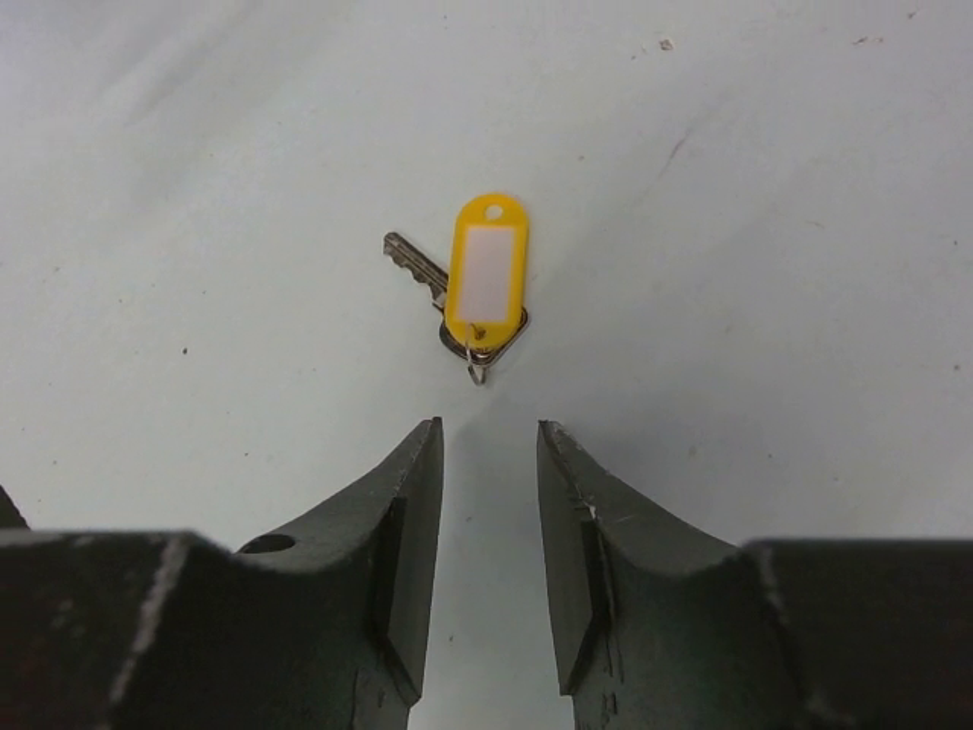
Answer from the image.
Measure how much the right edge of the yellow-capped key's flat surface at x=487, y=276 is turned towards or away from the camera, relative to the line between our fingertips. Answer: 8 degrees towards the camera
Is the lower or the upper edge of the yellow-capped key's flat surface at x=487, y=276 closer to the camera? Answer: the lower edge
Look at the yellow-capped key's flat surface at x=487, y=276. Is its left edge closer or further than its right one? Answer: further
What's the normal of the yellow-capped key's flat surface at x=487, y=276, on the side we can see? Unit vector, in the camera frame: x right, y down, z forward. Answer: [-0.15, -0.25, -0.96]
